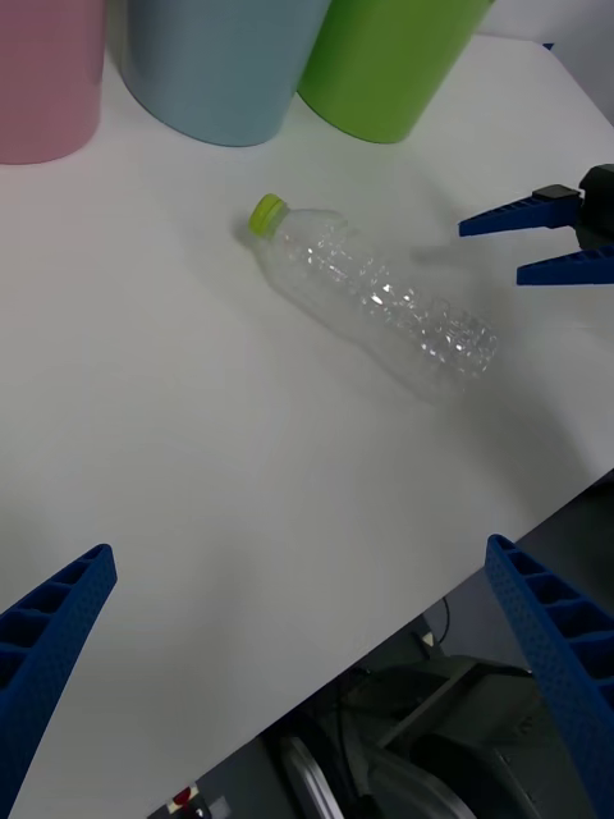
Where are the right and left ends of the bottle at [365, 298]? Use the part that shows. [475, 381] and [252, 214]
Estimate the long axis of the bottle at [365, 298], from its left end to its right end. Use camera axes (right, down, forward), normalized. x=0.80, y=0.50, z=0.33
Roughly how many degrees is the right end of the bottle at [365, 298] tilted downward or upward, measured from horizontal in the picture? Down by 37 deg.
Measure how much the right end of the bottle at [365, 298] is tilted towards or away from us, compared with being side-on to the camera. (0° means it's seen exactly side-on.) Away by 19 deg.
